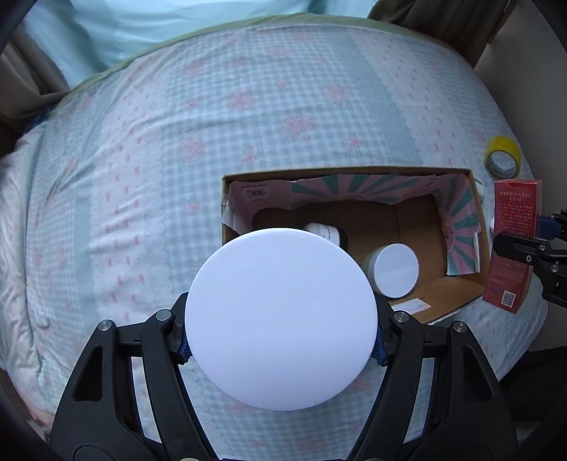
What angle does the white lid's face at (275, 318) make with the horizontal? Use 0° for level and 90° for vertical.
11°

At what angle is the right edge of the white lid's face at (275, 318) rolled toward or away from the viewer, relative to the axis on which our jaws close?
toward by 2°

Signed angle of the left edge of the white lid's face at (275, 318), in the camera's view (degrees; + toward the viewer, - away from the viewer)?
-3

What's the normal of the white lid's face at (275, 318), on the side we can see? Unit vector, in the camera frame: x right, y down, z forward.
x=-0.02, y=-0.32, z=-0.95

